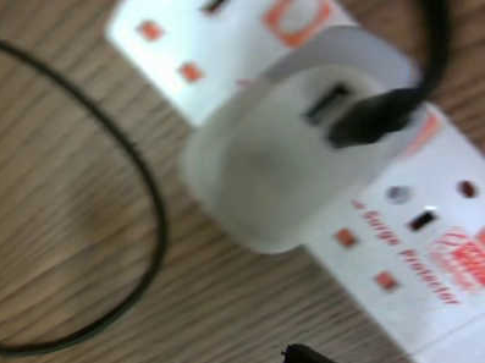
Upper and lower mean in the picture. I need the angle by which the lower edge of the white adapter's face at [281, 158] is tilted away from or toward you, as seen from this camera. Away by 4 degrees.
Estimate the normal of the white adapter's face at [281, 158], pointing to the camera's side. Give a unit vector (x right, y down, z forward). x=0.06, y=0.12, z=-0.99
